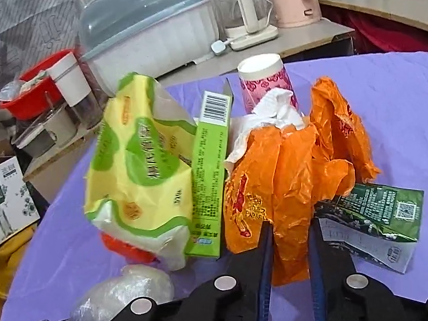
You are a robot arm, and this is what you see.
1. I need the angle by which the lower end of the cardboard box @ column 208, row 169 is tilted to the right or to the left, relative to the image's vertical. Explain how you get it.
Ends: lower column 205, row 257; upper column 218, row 81
Result: 4° left
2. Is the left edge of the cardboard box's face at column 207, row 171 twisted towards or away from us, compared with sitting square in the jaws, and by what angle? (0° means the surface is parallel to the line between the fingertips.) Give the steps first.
Normal (right, down, forward): (0.17, -0.42, -0.89)
Line between the fingertips: (0.96, 0.00, -0.27)
Result: 24° towards
